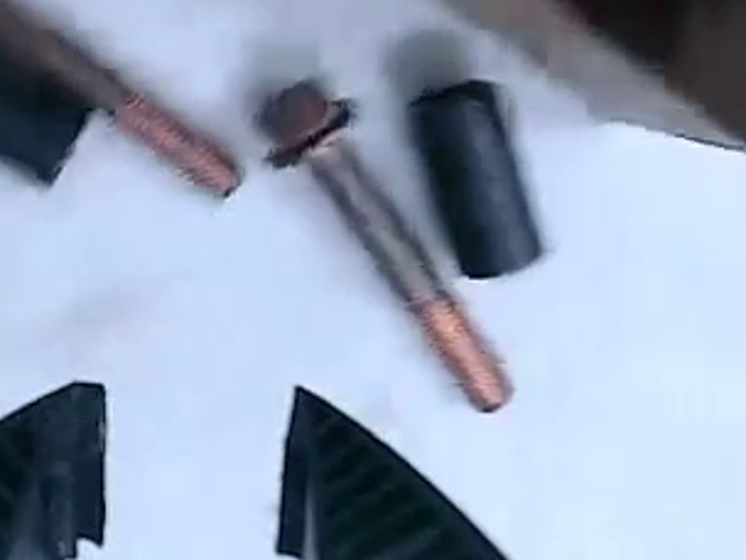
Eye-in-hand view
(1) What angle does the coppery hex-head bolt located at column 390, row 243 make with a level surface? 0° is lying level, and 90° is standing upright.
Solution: 5 degrees
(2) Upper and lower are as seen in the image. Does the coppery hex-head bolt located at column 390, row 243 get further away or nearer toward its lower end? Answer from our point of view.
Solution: further away
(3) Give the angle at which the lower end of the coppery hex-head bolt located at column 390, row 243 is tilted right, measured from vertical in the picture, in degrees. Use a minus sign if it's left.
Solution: 35
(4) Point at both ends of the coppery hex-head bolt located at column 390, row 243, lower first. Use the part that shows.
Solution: column 504, row 404 and column 280, row 88
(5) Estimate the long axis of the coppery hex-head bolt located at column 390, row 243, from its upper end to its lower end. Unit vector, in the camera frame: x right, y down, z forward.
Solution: x=0.54, y=0.76, z=0.35
